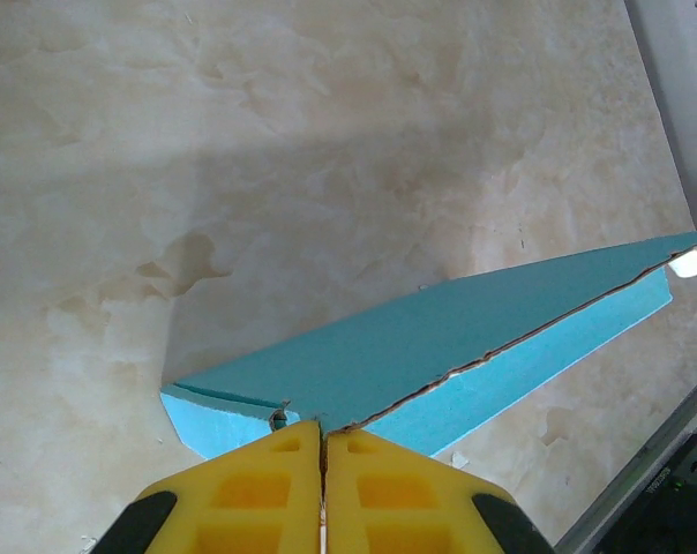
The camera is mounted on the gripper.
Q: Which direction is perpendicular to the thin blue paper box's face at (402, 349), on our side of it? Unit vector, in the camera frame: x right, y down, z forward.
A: (-0.25, -0.97, -0.06)
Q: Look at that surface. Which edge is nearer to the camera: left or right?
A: the right edge
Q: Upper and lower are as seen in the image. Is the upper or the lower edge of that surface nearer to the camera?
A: the lower edge
